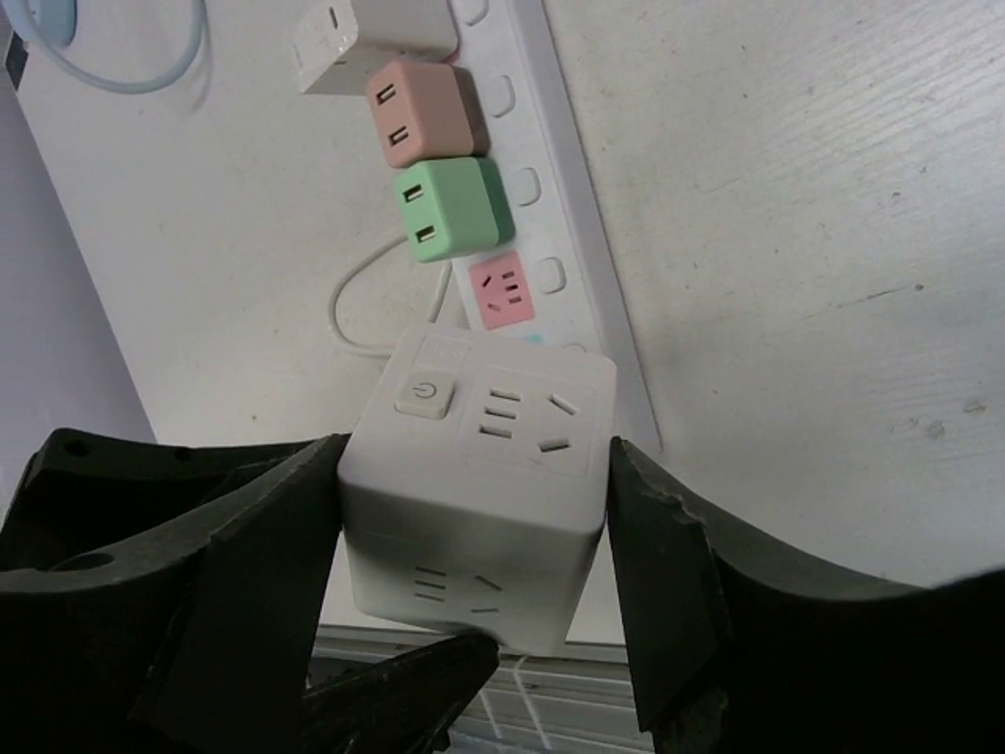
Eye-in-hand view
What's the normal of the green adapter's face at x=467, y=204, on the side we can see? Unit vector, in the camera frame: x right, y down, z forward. [0.71, -0.12, -0.69]
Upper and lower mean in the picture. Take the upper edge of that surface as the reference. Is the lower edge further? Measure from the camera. No.
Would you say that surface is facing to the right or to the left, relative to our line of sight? Right.
